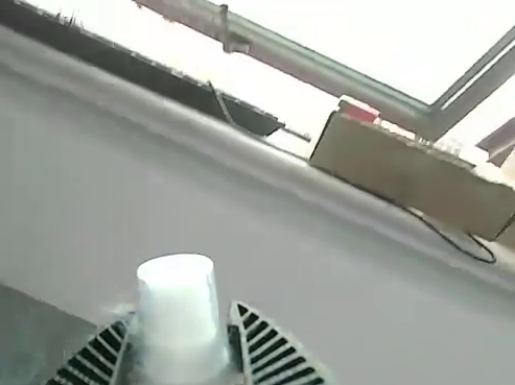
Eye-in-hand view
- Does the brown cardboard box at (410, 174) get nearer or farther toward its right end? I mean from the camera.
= Farther.
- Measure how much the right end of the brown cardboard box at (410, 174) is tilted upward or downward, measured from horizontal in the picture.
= 25 degrees downward.
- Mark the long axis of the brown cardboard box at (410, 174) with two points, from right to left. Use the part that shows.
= (509, 221) and (321, 133)
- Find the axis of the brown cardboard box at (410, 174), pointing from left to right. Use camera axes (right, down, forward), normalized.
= x=0.90, y=0.43, z=0.11
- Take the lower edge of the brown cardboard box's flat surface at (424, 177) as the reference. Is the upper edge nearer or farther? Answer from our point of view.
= Nearer.
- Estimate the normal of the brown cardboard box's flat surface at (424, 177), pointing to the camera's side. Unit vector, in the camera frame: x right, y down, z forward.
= x=-0.03, y=0.31, z=-0.95
